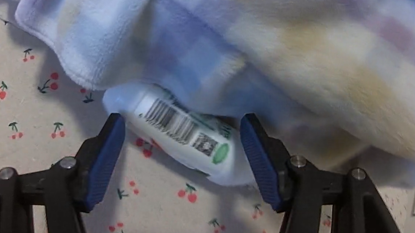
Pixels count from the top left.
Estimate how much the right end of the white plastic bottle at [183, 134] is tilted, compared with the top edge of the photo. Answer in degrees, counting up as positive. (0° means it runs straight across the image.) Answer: -32
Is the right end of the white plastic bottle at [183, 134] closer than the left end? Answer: no
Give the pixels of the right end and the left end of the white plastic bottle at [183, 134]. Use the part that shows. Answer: [258, 178] and [110, 84]
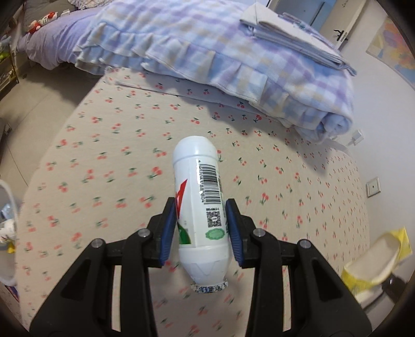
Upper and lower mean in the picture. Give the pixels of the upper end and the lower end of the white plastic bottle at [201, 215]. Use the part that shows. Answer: [193, 136] and [210, 292]
